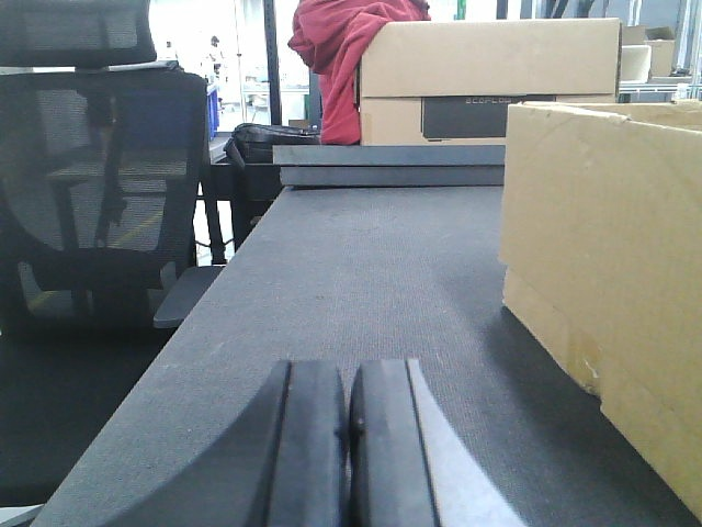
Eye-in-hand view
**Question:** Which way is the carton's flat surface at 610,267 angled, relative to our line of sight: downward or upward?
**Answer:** Downward.

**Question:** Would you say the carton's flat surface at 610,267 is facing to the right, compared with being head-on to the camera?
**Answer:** No.

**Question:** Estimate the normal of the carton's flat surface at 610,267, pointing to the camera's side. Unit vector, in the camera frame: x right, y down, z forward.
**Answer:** x=-0.99, y=0.08, z=-0.07

